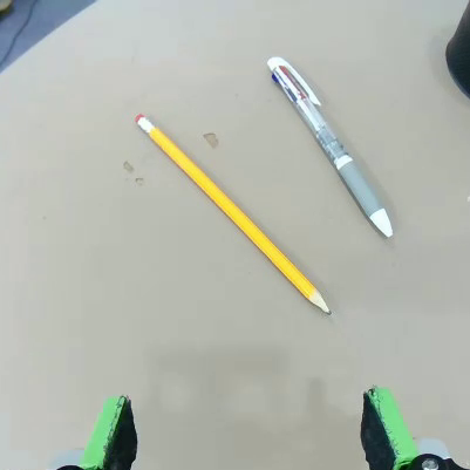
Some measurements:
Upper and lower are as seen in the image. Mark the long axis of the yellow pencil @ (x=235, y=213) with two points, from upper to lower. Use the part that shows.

(x=137, y=116) and (x=330, y=313)

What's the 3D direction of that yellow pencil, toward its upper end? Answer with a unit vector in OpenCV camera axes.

(-0.66, -0.69, 0.29)

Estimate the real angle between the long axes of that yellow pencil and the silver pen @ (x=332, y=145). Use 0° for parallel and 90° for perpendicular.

16°

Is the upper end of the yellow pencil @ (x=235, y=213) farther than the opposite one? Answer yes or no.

Yes

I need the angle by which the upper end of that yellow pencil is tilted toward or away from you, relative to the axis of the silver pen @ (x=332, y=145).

Toward me by 1°

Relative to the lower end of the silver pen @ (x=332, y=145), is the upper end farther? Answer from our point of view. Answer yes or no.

Yes

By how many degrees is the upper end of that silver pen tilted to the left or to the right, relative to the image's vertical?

To the left by 33°

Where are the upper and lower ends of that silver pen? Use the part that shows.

(x=272, y=57) and (x=387, y=237)

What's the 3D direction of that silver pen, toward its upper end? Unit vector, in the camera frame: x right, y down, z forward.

(-0.43, -0.85, 0.30)

